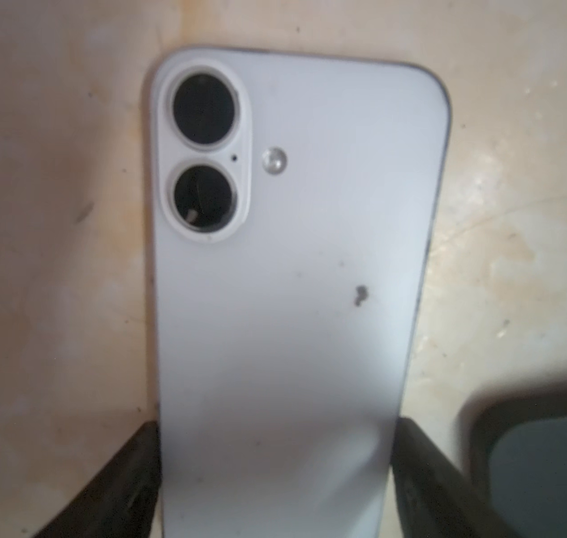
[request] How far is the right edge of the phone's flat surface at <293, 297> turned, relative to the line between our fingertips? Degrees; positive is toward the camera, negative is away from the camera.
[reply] -1
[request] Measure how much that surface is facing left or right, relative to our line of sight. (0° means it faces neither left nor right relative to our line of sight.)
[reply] 5° right.
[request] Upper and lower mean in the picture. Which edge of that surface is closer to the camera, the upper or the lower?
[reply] Upper.
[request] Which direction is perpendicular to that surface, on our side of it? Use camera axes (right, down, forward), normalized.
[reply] [0.05, 0.23, -0.97]
